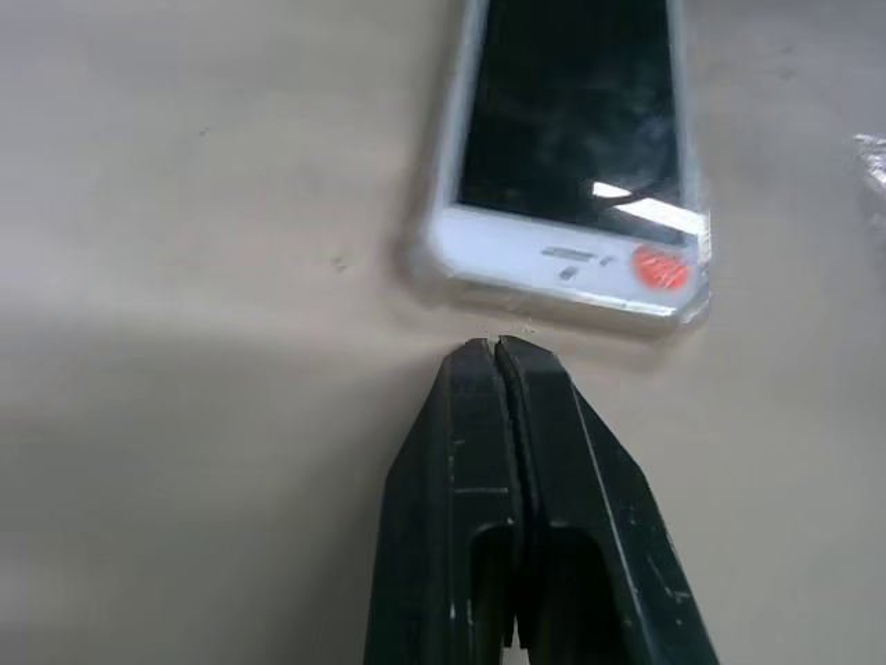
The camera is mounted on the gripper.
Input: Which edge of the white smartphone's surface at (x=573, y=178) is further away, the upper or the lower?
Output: the upper edge
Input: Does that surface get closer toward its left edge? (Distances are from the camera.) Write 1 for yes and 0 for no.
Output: 1
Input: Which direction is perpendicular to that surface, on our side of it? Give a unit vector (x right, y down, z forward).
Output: x=0.11, y=-0.41, z=-0.90
